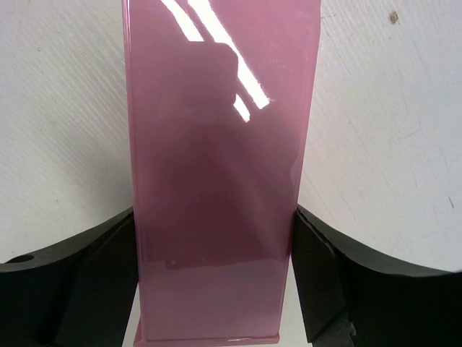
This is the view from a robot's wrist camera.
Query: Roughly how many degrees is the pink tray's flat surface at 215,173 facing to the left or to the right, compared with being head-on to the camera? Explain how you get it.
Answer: Normal (right, down, forward): x=0.11, y=0.30, z=-0.95
Result: right by 3 degrees
